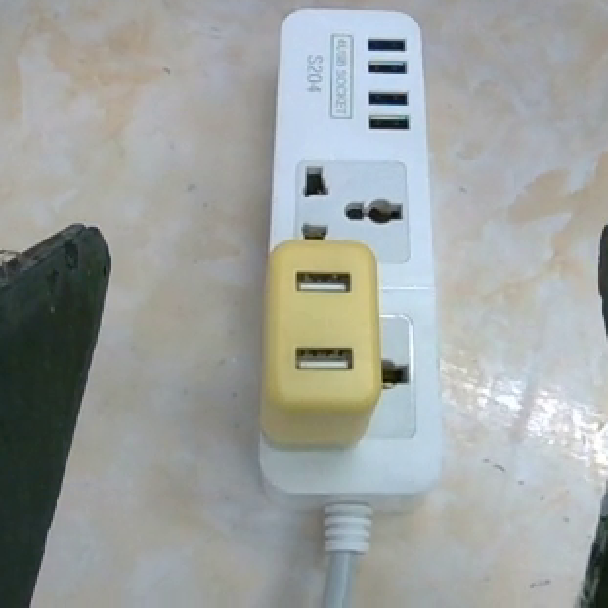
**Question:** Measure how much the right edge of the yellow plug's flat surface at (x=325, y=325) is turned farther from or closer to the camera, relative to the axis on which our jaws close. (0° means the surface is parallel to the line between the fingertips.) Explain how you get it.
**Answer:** Normal (right, down, forward): [0.02, -0.31, -0.95]
Line between the fingertips: [1.00, 0.01, -0.05]
Result: farther by 4 degrees

